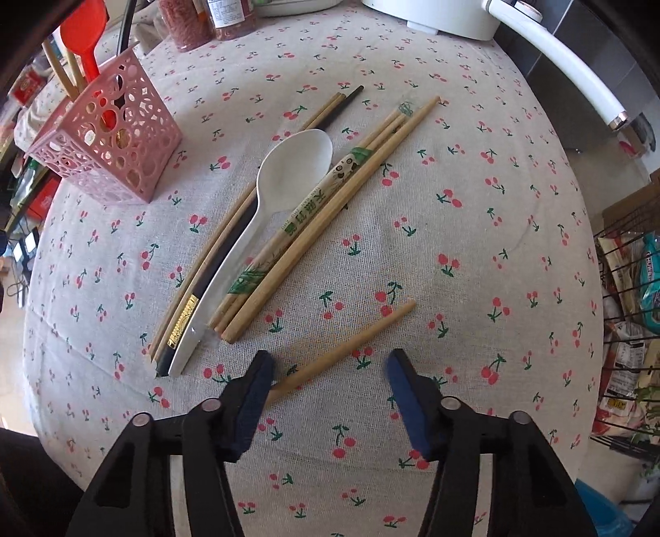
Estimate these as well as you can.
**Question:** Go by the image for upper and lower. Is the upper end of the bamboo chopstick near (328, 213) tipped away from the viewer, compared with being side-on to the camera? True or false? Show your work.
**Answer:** Ends: upper (439, 97); lower (226, 341)
Axis, lower to upper (right, down, forward): (0.60, -0.77, 0.21)
Result: True

